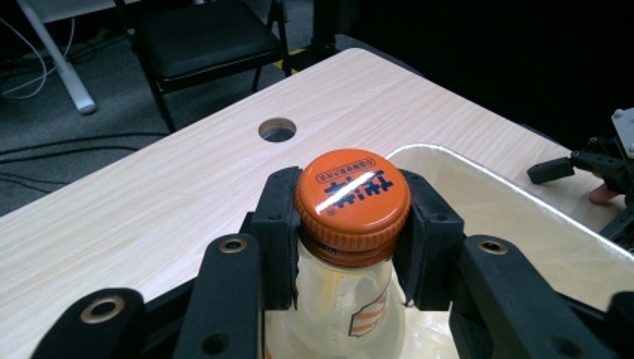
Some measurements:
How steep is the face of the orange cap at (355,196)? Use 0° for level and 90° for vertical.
5°
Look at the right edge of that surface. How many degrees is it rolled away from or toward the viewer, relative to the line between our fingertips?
Toward the viewer by 1°
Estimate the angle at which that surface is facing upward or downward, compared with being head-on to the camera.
Upward by 43°
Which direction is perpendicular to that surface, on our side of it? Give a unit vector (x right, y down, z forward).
(-0.02, -0.71, -0.70)
